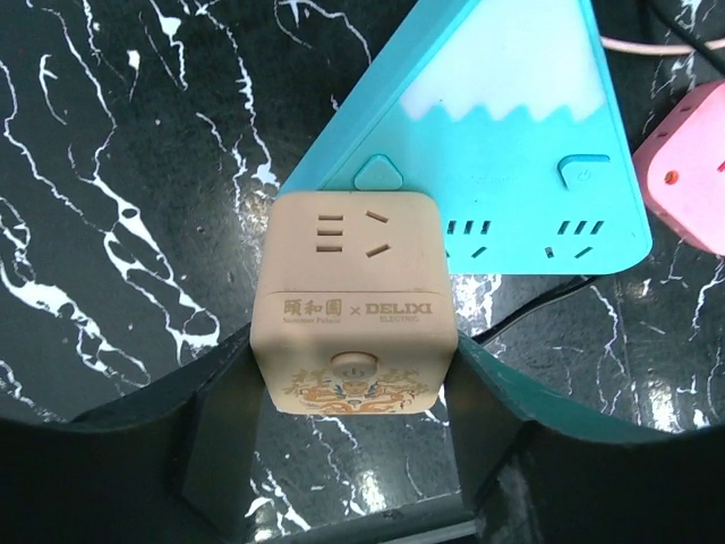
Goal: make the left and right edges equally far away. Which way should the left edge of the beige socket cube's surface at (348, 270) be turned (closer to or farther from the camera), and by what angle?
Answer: turn it 2 deg closer to the camera
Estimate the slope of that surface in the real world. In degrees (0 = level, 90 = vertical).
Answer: 53 deg
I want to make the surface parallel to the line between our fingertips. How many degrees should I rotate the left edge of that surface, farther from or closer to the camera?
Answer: 0 deg
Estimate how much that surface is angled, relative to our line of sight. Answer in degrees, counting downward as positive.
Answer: -37
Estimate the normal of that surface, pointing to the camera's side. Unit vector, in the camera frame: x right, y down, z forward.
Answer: [0.00, -0.60, -0.80]
